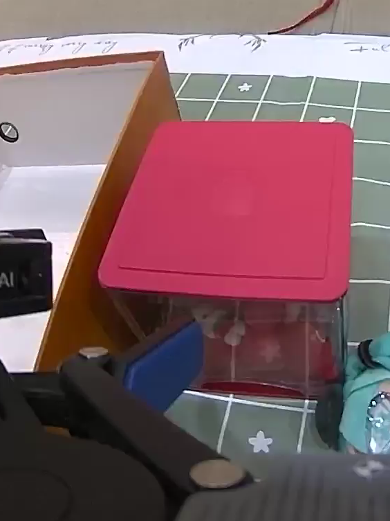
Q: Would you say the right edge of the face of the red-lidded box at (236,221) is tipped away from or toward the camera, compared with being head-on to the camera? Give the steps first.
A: Normal (right, down, forward): (-0.22, -0.59, -0.78)
Result: Toward
